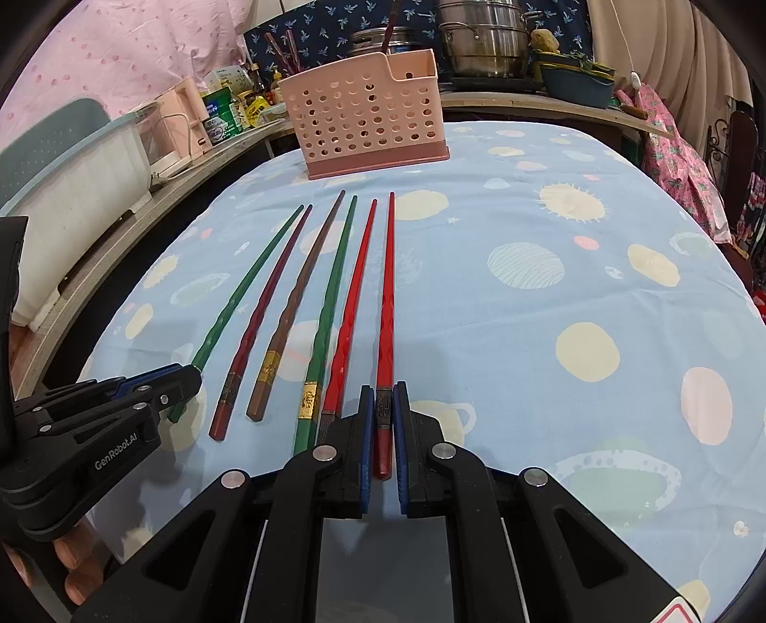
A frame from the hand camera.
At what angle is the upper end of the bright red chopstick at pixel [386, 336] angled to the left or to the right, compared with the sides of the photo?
To the right by 2°
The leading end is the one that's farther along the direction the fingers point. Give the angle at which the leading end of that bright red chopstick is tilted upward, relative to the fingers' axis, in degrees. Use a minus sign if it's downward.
33
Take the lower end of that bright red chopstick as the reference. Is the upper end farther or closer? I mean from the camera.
Farther
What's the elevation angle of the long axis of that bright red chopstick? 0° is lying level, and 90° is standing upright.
1°
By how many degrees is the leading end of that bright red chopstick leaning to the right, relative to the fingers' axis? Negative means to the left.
2
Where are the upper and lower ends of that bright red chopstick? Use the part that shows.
[391, 192] and [381, 479]
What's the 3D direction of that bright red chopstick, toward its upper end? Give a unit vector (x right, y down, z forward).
(0.04, -0.72, 0.70)
